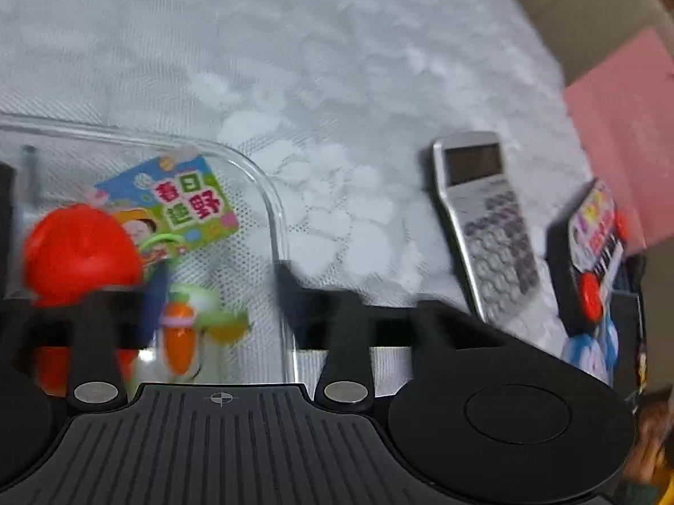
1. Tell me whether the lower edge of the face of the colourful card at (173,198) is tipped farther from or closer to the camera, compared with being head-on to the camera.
Farther
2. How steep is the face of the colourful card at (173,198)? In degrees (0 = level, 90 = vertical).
39°
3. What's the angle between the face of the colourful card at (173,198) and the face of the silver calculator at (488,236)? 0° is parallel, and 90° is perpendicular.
35°
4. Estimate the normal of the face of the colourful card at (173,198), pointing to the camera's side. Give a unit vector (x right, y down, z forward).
(0.30, 0.31, -0.90)
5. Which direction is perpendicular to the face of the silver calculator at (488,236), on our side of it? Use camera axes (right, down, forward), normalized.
(0.60, -0.21, -0.78)
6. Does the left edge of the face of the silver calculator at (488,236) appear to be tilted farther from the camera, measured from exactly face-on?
No
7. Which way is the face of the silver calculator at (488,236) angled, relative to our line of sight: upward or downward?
Up
